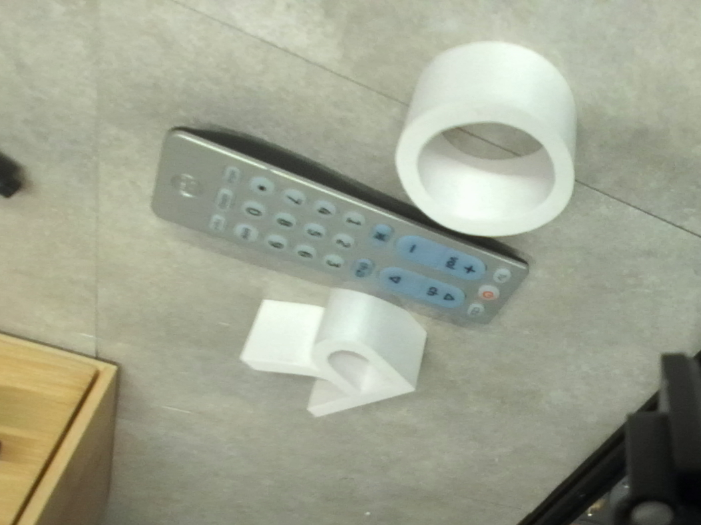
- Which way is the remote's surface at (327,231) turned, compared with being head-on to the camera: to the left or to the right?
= Left.
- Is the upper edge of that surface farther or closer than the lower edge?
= Closer.
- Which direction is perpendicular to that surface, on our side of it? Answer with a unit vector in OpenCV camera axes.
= x=-0.15, y=0.71, z=-0.69
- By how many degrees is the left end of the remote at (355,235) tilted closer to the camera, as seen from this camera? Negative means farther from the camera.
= 7
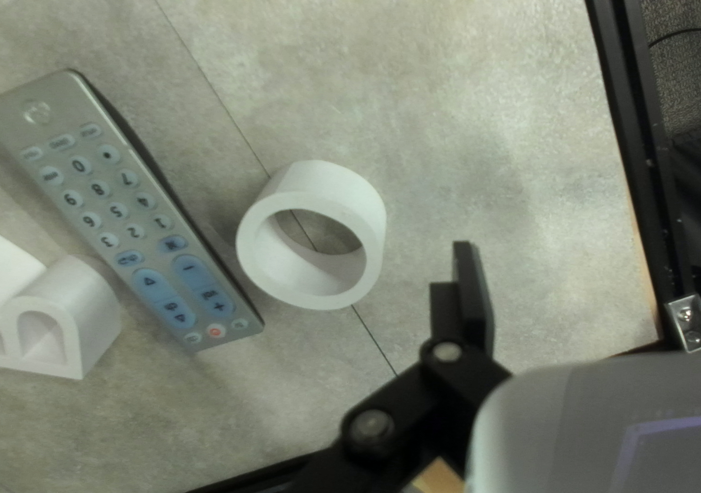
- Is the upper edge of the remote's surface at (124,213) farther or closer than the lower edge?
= Closer.
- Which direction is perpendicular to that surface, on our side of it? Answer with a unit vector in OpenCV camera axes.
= x=-0.06, y=0.54, z=-0.84
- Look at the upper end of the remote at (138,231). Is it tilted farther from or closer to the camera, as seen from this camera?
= Closer.
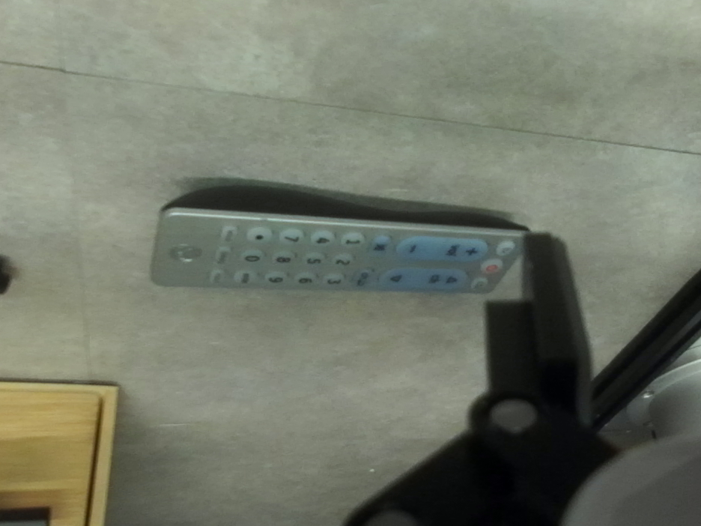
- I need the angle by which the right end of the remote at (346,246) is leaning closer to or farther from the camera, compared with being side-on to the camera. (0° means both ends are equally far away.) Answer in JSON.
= {"direction": "farther", "degrees": 17}
